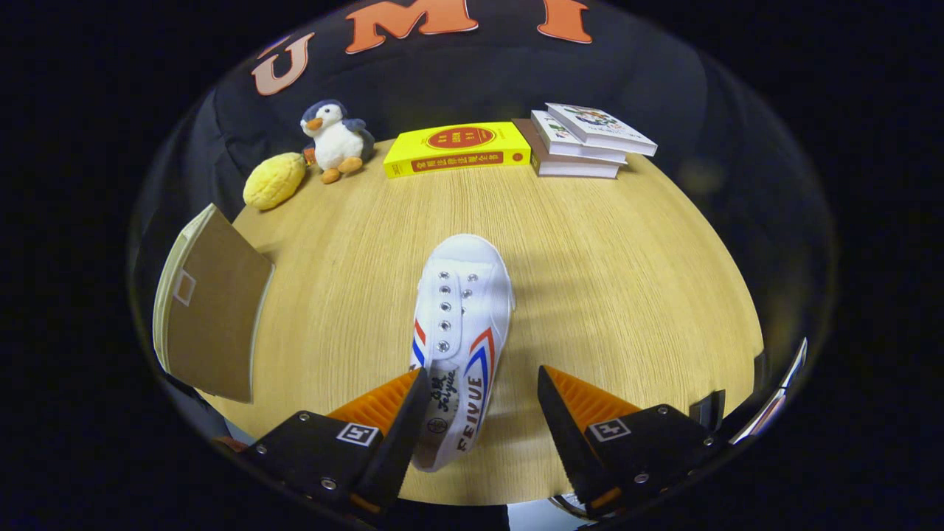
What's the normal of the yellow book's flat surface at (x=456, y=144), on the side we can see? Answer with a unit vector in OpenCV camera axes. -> [-0.08, -0.53, -0.84]
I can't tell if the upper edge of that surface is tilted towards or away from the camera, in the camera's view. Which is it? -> away
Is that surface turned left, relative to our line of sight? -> yep
